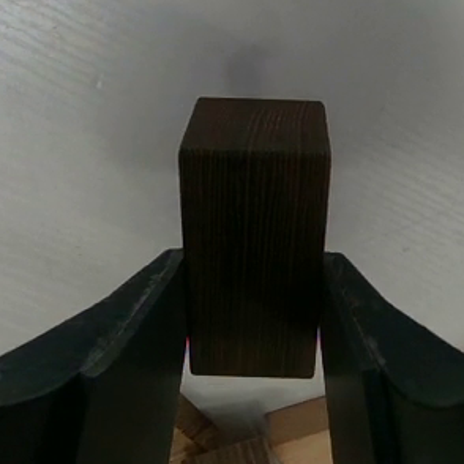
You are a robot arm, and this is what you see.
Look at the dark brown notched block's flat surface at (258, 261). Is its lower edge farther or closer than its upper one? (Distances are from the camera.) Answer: Farther
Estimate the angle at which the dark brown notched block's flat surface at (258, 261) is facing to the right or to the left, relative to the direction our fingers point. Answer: 0 deg
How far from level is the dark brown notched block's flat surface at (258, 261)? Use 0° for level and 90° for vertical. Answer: 7 deg
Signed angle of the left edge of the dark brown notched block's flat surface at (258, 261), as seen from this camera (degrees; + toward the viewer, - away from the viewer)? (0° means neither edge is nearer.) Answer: -3
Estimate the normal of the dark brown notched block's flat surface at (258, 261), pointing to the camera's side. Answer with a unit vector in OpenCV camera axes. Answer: [-0.07, 0.56, -0.83]
